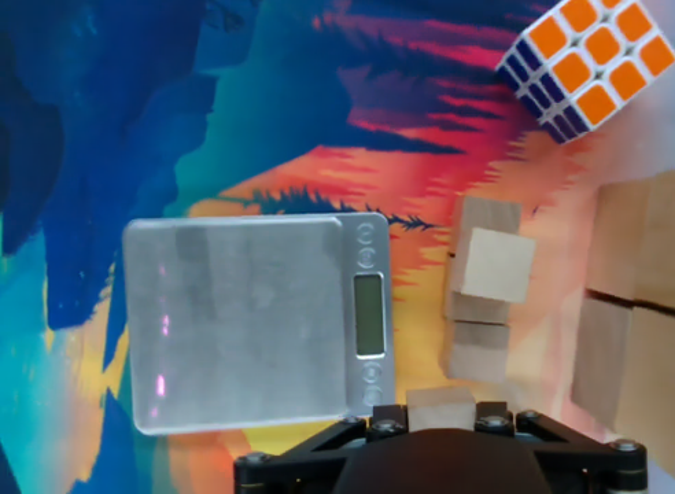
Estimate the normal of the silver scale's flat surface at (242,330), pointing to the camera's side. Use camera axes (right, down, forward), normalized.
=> (-0.02, 0.02, -1.00)
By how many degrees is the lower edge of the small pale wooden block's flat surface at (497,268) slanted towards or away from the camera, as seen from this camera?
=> 3° away from the camera
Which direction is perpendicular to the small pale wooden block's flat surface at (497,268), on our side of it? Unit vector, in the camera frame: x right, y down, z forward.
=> (0.00, 0.01, -1.00)
